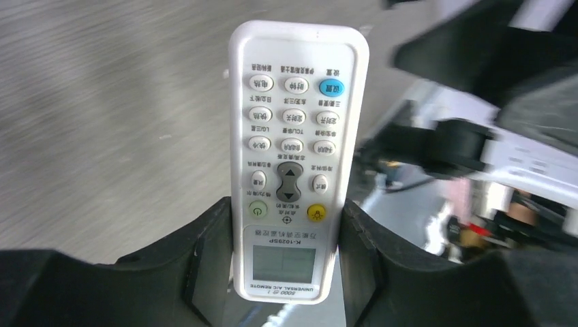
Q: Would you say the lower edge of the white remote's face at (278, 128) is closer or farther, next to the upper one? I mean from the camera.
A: farther
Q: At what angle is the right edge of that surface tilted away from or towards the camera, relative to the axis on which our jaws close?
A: 0 degrees
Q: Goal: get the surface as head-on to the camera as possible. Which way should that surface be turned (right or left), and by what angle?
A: turn it right by 2 degrees
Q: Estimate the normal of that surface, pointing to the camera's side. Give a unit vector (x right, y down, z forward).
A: x=0.00, y=0.39, z=-0.92
